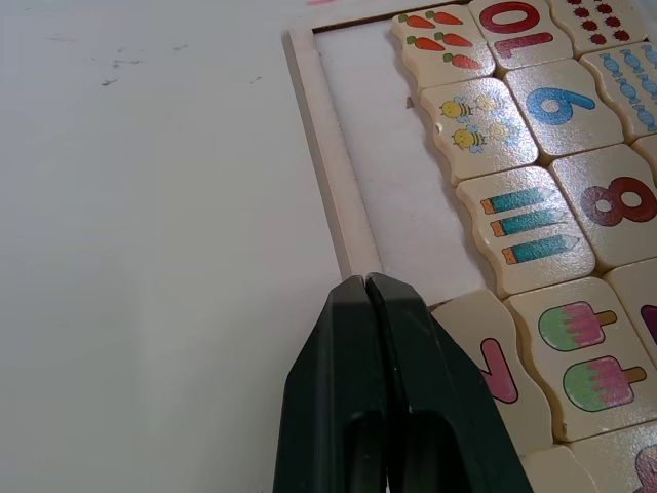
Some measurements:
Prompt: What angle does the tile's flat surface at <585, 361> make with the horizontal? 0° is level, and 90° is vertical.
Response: 2 degrees.

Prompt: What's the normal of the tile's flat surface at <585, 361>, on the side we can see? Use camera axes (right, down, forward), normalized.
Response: x=-0.07, y=-0.38, z=-0.92

